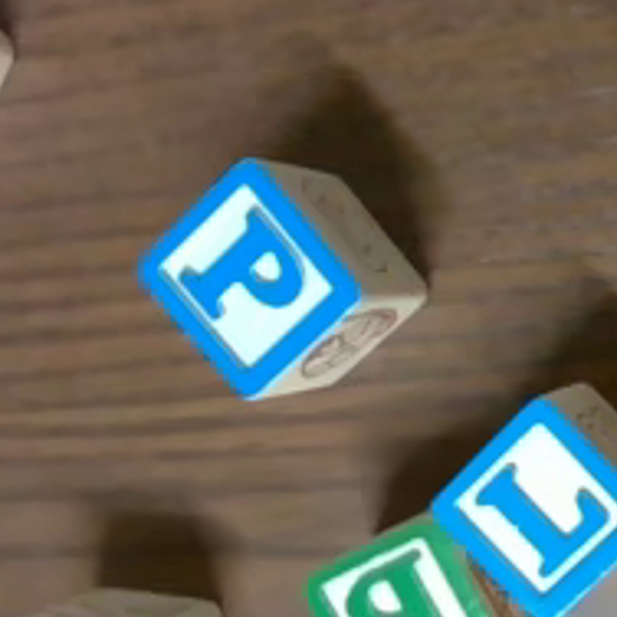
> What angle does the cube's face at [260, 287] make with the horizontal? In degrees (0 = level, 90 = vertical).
1°
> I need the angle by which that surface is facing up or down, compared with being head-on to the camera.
2° down
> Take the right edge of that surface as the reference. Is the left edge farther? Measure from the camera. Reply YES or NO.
YES
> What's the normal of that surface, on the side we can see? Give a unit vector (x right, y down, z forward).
[-0.47, 0.04, -0.88]
